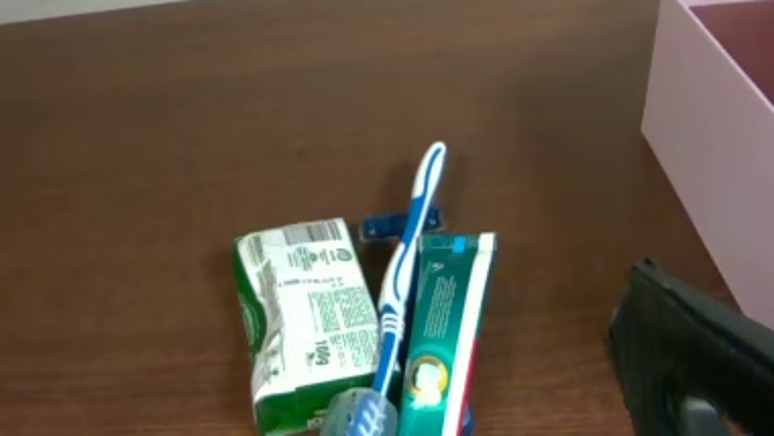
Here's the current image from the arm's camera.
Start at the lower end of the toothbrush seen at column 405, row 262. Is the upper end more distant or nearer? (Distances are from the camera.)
more distant

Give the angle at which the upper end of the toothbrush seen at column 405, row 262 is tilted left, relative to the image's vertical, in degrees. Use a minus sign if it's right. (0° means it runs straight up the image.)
-13

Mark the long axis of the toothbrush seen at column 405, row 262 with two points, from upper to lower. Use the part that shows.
column 434, row 141 and column 373, row 392

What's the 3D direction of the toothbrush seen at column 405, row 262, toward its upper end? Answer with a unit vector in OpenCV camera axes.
(0.20, -0.66, 0.72)

